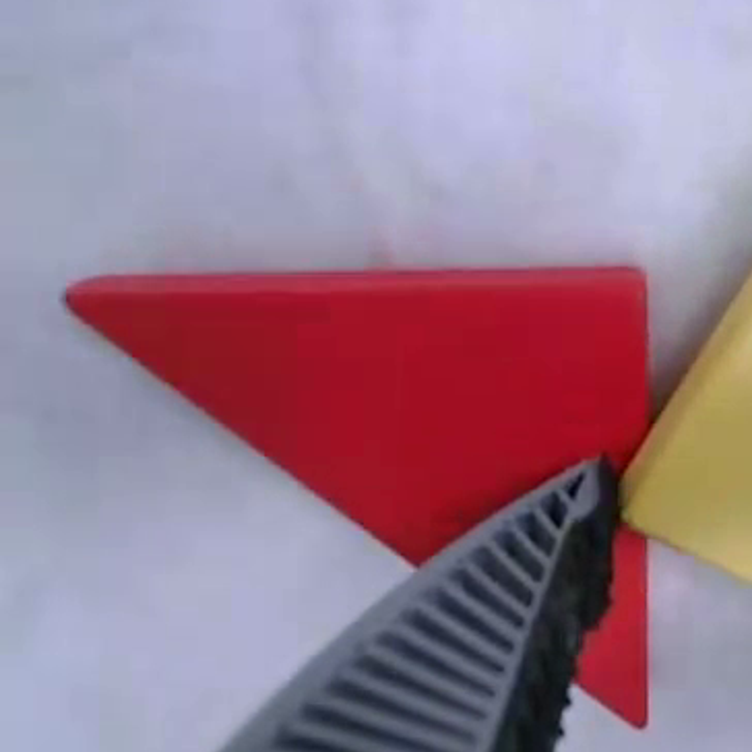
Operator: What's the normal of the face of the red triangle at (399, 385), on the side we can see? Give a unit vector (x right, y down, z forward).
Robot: x=-0.23, y=0.40, z=-0.89
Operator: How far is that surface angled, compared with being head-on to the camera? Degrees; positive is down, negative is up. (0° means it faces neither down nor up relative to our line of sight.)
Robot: 25
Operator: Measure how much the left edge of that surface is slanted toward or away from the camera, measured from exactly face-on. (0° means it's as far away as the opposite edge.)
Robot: away by 14 deg
